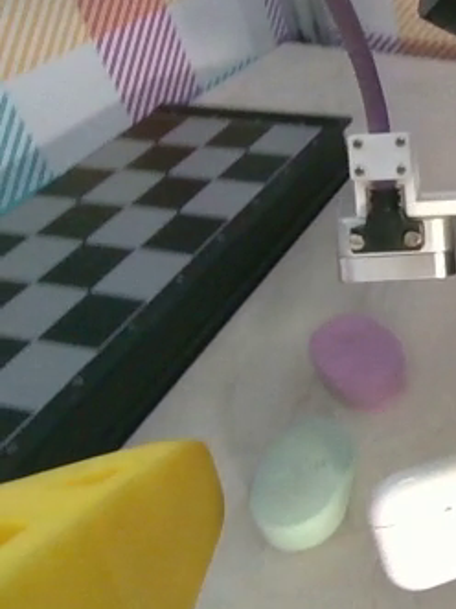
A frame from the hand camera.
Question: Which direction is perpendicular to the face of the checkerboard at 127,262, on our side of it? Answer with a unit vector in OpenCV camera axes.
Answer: [-0.30, -0.74, -0.61]

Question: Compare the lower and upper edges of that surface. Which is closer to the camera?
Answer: The lower edge.

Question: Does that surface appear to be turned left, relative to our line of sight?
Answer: Yes.

